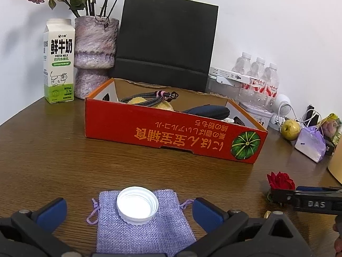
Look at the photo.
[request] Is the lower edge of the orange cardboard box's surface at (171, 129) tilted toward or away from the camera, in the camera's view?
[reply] Away
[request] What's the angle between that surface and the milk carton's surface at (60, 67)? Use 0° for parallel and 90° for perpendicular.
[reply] 41 degrees
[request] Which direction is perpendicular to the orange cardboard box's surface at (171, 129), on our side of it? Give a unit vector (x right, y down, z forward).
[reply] (0.06, 0.43, -0.90)
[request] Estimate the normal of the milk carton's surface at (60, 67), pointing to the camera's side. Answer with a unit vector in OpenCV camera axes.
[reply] (0.70, 0.38, -0.61)
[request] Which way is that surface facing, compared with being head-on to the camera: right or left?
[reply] Right
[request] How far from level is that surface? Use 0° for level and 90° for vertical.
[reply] 89 degrees
